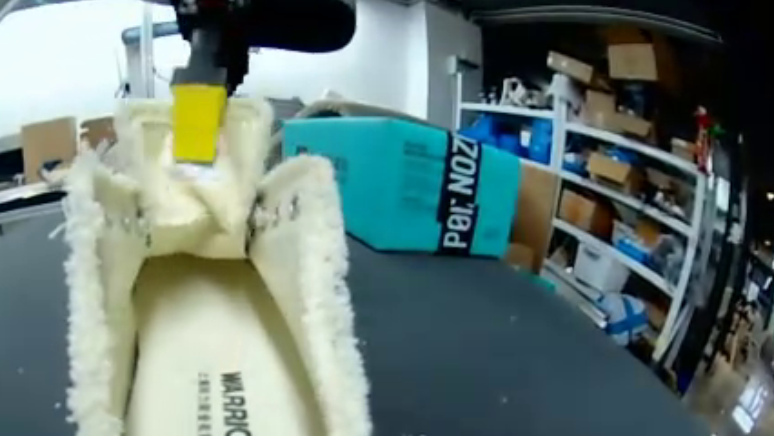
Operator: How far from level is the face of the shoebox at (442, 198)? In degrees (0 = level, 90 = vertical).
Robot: 89 deg
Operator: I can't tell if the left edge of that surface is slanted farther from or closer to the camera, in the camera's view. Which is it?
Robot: Closer to the camera
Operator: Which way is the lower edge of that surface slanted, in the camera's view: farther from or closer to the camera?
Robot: Farther from the camera
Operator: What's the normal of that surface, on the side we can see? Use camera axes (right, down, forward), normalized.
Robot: [0.53, 0.24, -0.81]
